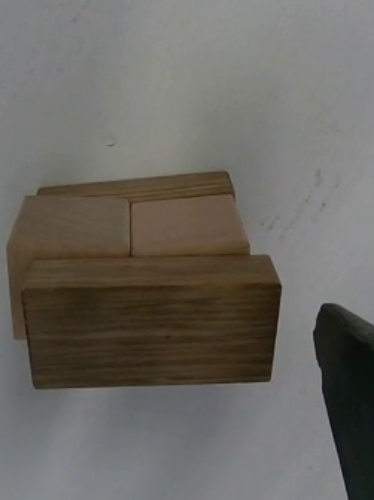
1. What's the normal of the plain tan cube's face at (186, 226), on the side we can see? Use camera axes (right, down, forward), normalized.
[-0.02, -0.86, -0.52]
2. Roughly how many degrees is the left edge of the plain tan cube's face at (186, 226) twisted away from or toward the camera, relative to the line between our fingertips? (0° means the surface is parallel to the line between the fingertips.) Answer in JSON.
{"direction": "away", "degrees": 2}
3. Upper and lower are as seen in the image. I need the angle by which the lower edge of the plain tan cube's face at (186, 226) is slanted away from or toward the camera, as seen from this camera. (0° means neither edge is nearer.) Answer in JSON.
{"direction": "toward", "degrees": 61}
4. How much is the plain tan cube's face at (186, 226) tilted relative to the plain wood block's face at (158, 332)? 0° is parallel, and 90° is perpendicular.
87°
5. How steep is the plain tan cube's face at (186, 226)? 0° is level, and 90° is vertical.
89°
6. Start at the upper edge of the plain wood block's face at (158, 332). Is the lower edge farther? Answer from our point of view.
yes
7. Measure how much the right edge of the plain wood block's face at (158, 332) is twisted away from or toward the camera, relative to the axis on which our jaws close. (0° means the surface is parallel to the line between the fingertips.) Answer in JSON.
{"direction": "away", "degrees": 4}
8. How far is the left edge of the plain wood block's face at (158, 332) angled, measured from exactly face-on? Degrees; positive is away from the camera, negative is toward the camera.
-3
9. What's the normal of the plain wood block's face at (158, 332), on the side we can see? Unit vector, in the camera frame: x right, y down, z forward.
[0.08, 0.47, -0.88]
